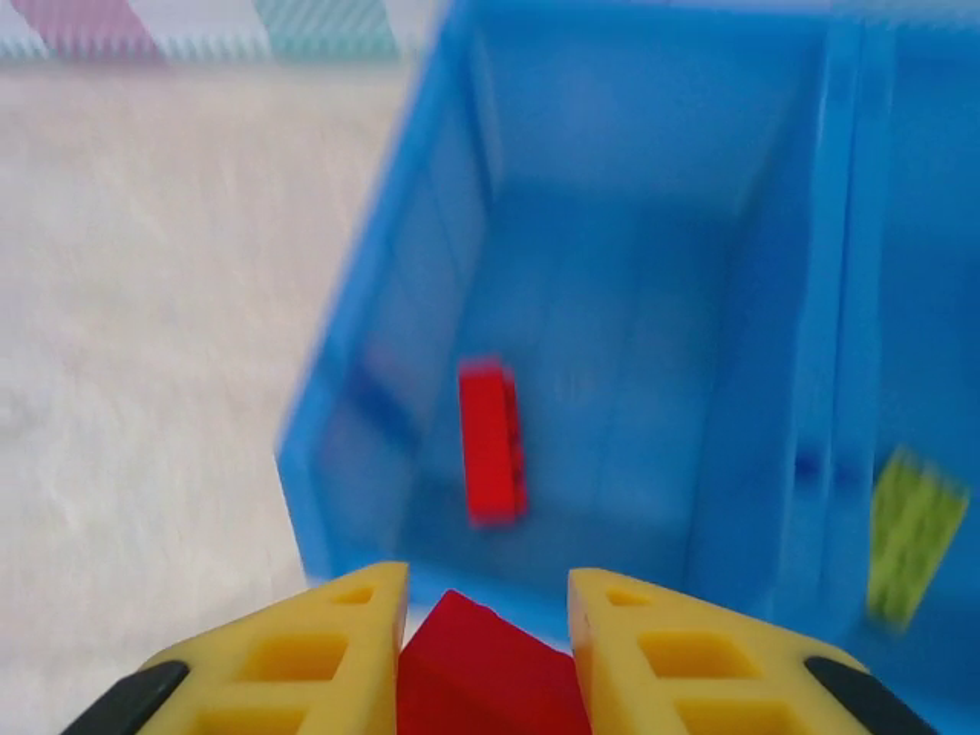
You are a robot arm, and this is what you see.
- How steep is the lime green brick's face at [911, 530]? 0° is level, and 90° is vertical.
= 4°
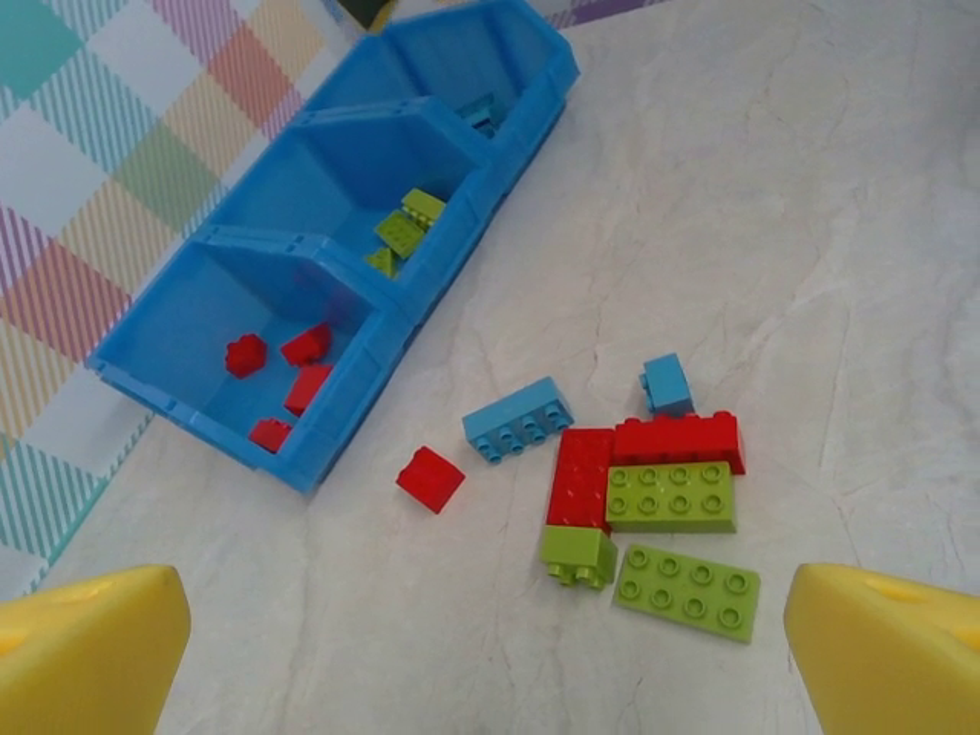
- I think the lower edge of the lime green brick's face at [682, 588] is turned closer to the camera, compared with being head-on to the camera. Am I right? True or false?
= true
